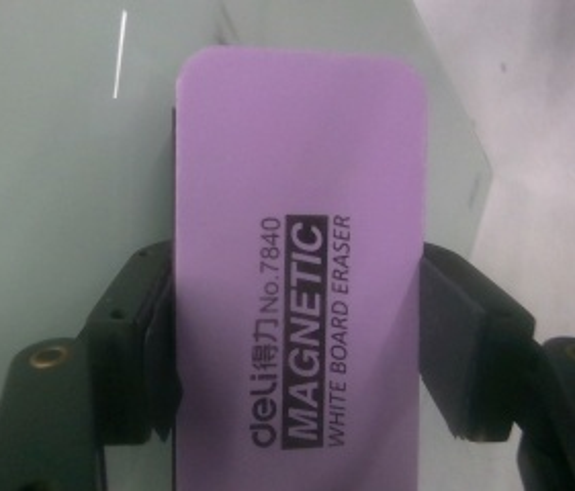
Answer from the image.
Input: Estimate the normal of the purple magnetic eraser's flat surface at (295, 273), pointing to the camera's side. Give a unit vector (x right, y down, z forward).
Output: x=0.17, y=-0.03, z=-0.99
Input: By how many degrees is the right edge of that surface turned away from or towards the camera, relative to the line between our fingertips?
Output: Away from the camera by 4°
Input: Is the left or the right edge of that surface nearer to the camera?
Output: The left edge
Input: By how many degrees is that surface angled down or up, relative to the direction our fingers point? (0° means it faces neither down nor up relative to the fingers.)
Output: Up by 19°
